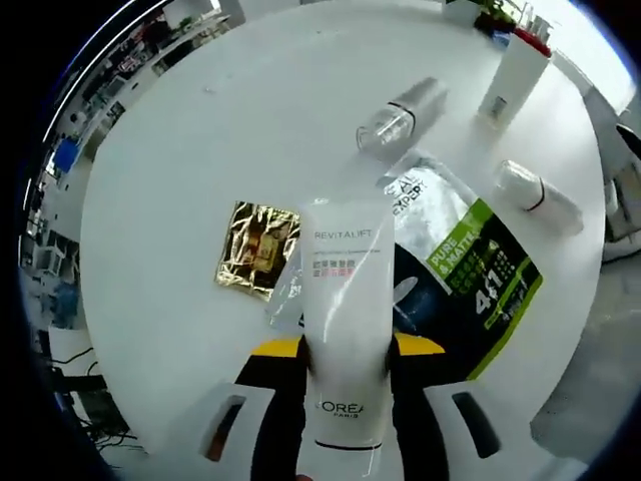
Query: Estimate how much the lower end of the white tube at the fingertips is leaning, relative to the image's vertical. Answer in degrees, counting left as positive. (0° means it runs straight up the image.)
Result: -3
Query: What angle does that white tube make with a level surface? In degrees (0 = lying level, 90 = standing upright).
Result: 10°
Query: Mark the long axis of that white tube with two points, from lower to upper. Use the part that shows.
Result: x=353, y=448 and x=341, y=193
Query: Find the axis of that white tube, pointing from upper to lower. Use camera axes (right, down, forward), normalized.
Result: [0.04, 0.99, -0.11]
